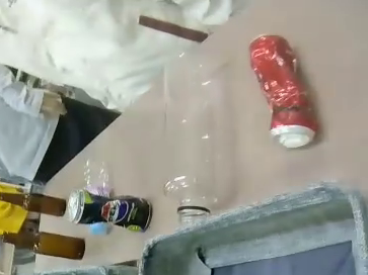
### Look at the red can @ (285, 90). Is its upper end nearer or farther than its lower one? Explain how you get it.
Ends: upper (263, 35); lower (301, 147)
Axis, lower to upper (right, down, forward): (-0.11, -0.86, 0.49)
Result: farther

